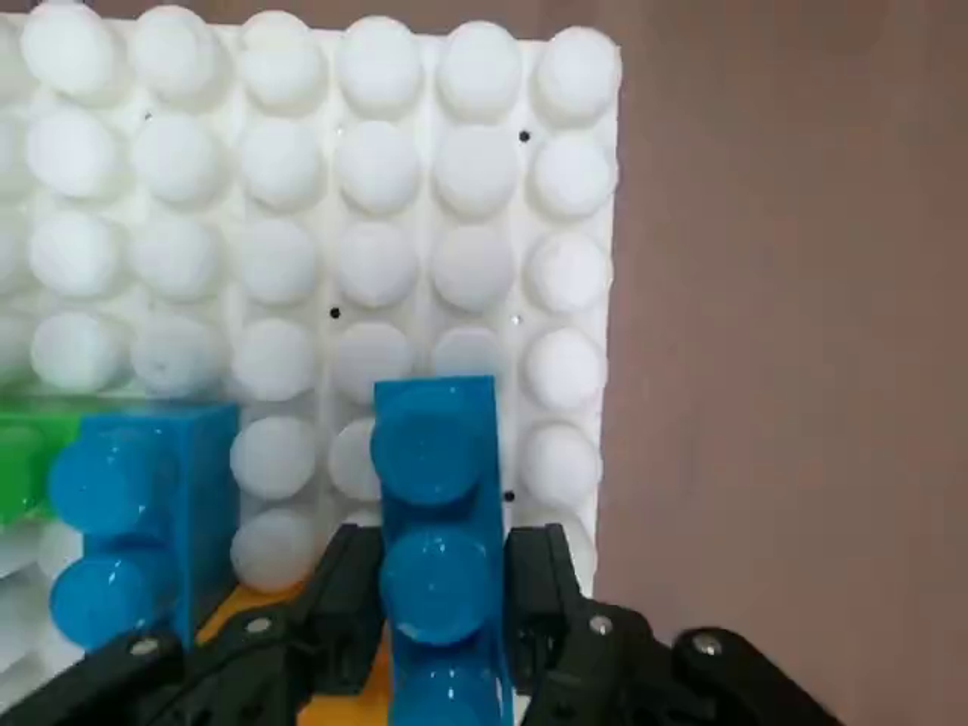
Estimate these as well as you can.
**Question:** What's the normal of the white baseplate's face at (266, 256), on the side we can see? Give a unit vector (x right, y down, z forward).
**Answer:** (0.02, 0.06, -1.00)

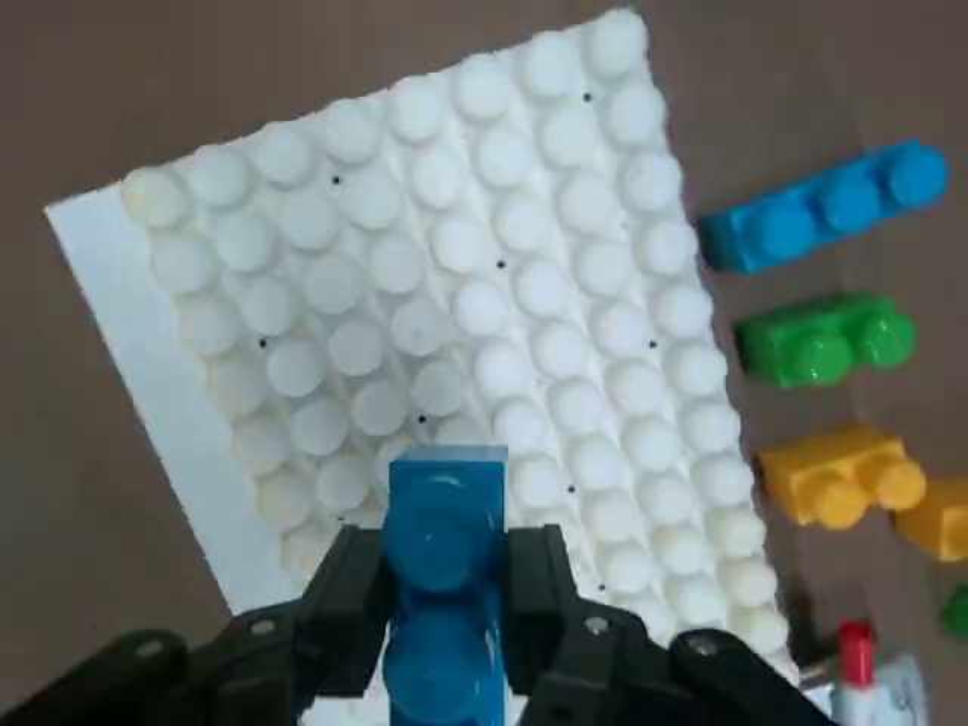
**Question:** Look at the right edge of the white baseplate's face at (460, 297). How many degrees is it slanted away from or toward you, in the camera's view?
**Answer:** 0°

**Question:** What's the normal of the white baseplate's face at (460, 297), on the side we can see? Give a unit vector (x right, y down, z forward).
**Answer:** (0.04, 0.20, -0.98)

